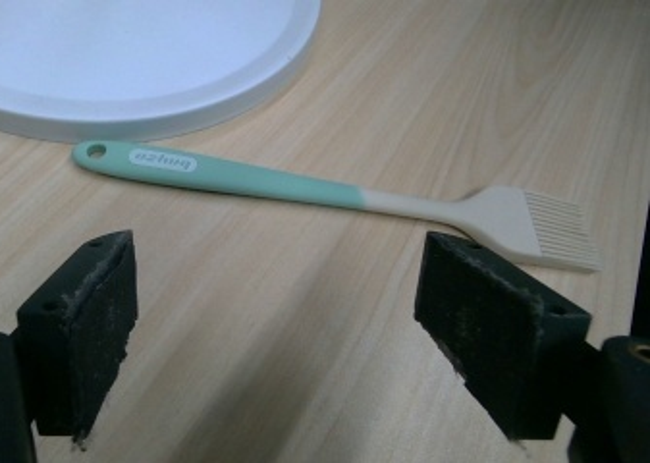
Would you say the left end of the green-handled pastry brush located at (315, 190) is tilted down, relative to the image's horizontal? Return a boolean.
false
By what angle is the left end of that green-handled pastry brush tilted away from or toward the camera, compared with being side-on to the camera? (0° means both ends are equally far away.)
18° toward the camera
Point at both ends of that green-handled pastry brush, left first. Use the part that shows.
(72, 151) and (607, 238)
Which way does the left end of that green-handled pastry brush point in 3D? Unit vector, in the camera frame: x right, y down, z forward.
x=-0.95, y=-0.15, z=-0.26
